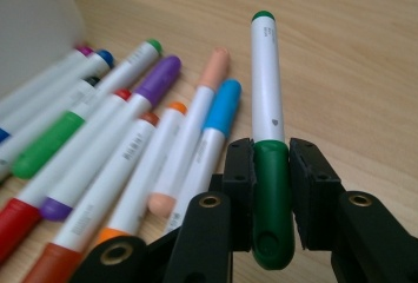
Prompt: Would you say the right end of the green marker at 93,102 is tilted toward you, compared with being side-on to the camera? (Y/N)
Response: N

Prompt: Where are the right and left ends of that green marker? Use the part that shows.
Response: 159,44 and 12,173

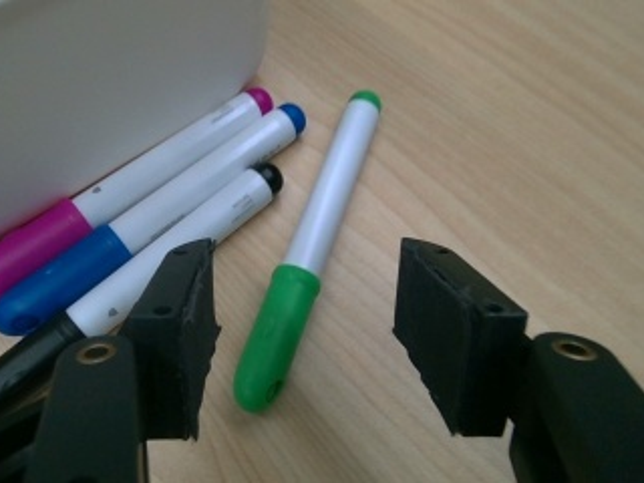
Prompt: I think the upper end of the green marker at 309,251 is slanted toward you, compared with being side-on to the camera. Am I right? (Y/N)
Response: N

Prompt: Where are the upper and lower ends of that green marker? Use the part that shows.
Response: 370,92 and 247,410

